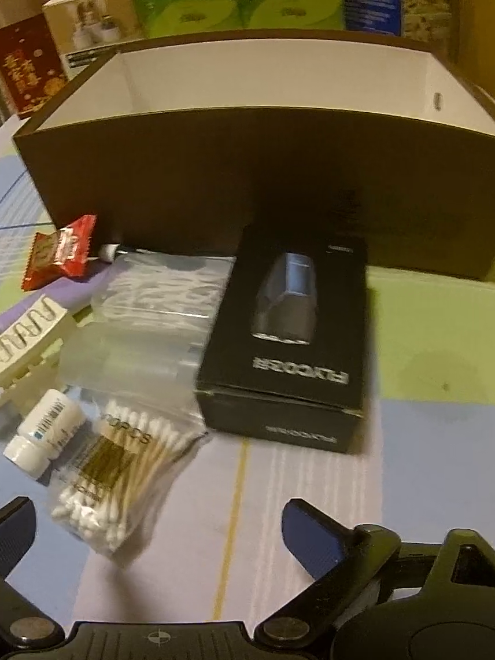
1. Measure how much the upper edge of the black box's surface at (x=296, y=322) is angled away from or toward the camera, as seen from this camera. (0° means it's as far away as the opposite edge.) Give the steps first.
Normal (right, down, forward): (-0.04, -0.65, -0.76)
Result: Away by 41 deg
